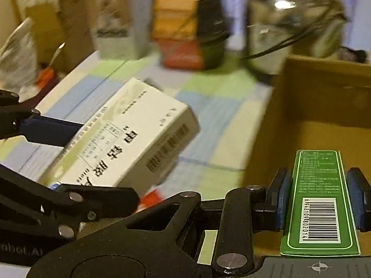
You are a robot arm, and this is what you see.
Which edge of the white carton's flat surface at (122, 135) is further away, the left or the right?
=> The left edge
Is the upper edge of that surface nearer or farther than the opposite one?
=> Farther
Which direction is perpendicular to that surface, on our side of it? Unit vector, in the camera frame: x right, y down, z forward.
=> x=-0.39, y=-0.57, z=-0.73
